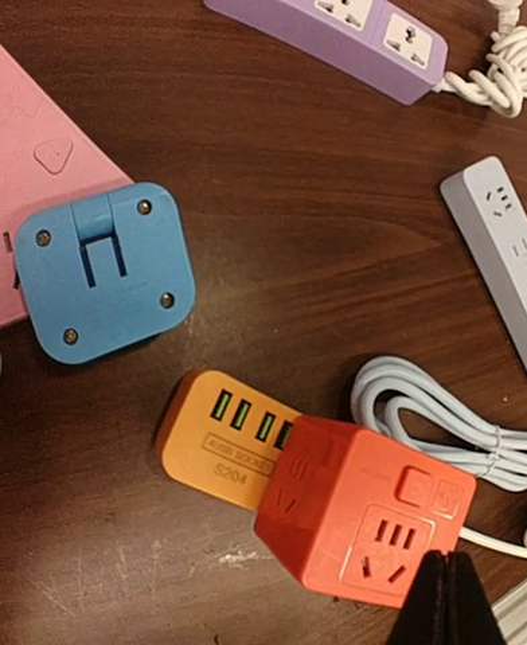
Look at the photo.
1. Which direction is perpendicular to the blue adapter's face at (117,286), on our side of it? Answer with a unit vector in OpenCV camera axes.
x=0.37, y=0.09, z=-0.92
